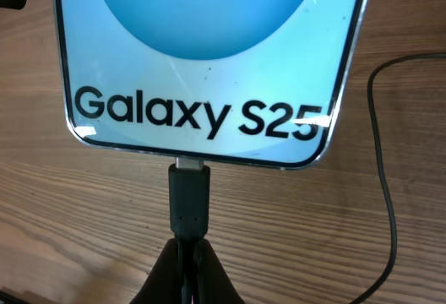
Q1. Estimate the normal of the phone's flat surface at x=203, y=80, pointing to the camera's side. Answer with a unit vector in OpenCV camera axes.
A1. (-0.07, 0.32, -0.94)

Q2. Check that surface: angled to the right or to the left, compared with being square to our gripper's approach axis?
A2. left

